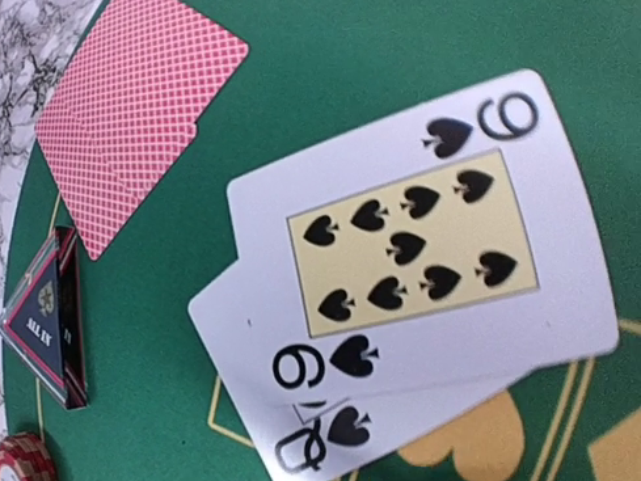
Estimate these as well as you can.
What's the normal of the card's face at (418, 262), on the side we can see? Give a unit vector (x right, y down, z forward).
(-0.40, -0.13, -0.91)
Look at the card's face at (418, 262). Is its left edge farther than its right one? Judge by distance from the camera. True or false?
True.
